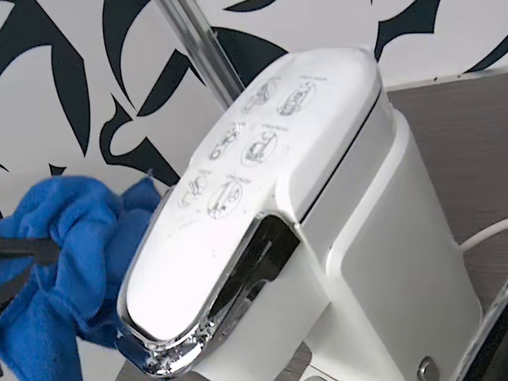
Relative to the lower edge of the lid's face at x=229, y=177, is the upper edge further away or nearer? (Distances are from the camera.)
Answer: further away
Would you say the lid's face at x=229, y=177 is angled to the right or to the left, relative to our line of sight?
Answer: left
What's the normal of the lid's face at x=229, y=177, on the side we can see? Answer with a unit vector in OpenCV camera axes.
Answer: [-0.50, -0.66, -0.56]
